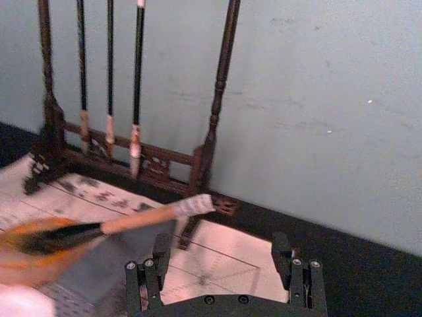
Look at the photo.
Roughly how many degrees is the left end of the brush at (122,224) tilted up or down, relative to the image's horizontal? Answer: down by 14°
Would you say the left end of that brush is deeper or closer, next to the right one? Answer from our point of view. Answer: deeper
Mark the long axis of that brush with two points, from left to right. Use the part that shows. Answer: (5,253) and (213,201)
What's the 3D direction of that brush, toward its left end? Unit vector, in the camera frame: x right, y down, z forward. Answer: x=-0.92, y=0.28, z=0.29
